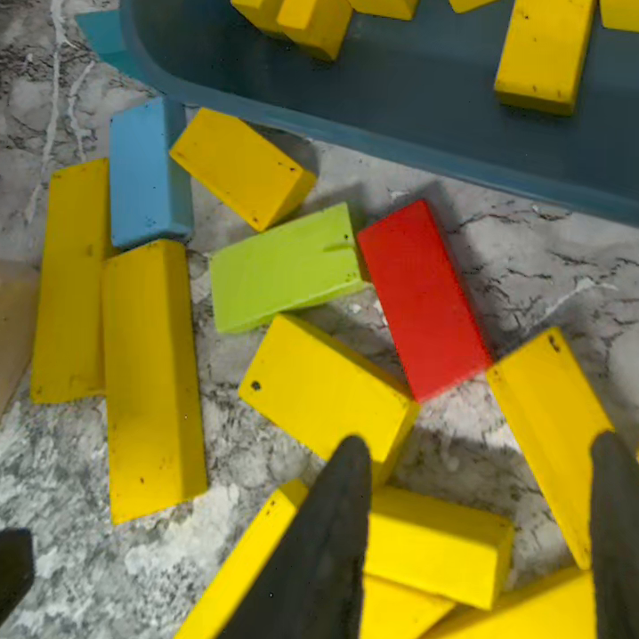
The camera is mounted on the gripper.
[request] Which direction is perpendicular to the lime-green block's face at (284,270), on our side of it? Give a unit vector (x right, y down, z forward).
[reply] x=-0.48, y=-0.06, z=-0.88
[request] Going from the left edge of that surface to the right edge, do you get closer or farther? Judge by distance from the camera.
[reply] closer
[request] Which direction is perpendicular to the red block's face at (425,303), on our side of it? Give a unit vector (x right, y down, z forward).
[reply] x=-0.47, y=-0.06, z=-0.88
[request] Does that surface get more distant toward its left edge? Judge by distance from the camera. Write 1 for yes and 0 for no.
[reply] 1
